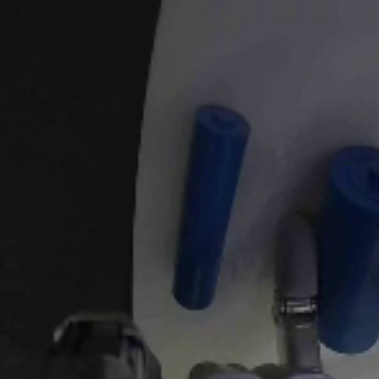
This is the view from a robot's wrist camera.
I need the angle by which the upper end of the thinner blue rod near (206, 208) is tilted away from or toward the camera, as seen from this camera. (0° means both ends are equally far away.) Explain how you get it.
Ends: upper (227, 107); lower (190, 309)
Axis, lower to upper (right, down, forward): [0.16, -0.84, -0.51]
Result: Toward the camera by 35 degrees.

